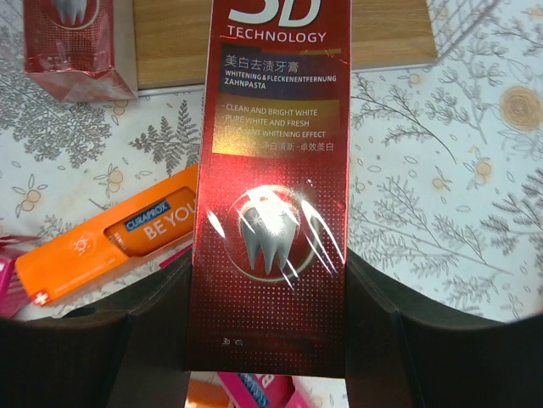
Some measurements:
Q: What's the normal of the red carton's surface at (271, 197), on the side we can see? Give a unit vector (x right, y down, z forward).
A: (0.01, -0.17, -0.99)
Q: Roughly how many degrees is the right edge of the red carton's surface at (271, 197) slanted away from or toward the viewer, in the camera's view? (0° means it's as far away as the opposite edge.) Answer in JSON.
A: {"direction": "away", "degrees": 1}
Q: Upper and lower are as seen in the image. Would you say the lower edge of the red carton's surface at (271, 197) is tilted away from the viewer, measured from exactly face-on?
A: Nope.
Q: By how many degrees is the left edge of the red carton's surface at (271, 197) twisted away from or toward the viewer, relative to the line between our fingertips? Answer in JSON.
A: {"direction": "toward", "degrees": 1}
